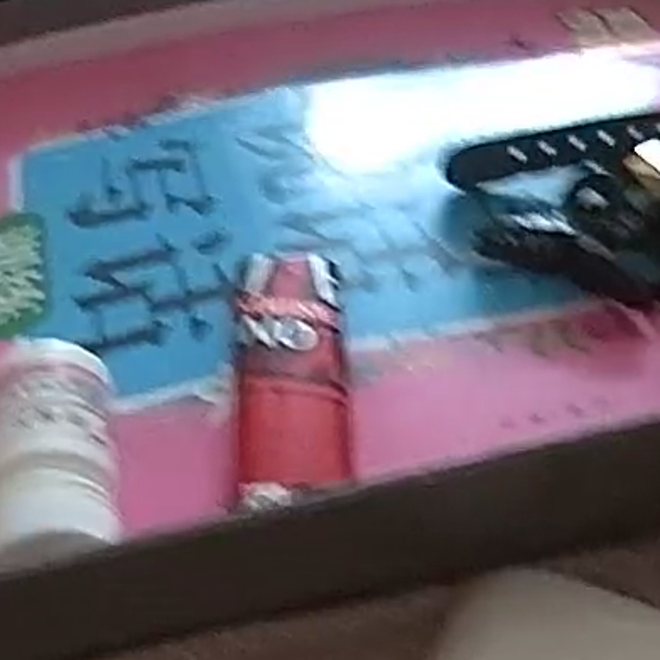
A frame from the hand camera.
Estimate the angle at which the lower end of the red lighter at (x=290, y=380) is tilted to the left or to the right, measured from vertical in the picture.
3 degrees to the right

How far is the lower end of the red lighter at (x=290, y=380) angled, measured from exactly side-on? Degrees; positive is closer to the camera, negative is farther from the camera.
45

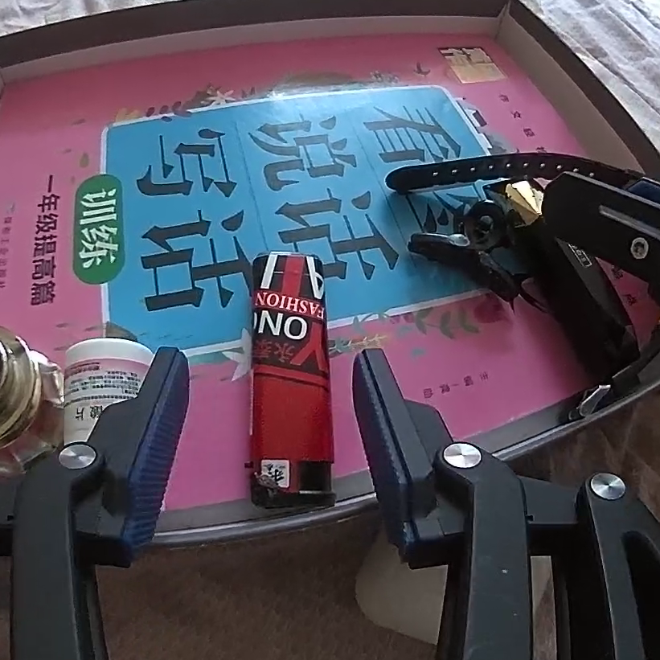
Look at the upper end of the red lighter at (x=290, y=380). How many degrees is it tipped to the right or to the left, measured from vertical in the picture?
1 degree to the left

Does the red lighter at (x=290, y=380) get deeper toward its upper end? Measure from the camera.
yep

